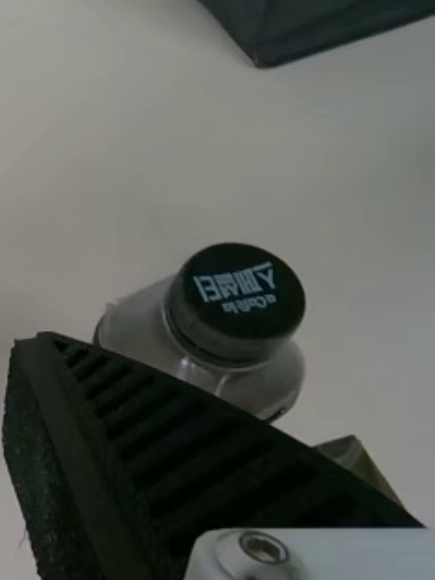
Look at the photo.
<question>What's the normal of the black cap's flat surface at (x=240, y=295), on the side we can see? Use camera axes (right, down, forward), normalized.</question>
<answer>(0.29, -0.50, -0.82)</answer>
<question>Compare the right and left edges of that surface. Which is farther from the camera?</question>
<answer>Right.</answer>
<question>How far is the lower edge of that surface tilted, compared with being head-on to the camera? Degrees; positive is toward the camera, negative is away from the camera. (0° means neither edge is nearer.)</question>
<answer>31</answer>
